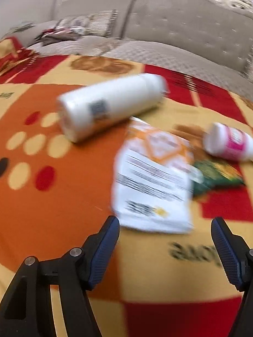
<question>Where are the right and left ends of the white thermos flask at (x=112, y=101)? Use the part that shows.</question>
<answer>(x=166, y=84) and (x=60, y=126)</answer>
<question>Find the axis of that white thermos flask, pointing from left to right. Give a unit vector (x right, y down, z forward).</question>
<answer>x=0.73, y=-0.53, z=0.43</answer>
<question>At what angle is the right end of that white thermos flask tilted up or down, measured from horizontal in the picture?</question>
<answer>Up by 22°.</answer>
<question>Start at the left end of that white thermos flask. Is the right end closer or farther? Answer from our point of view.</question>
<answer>Farther.</answer>
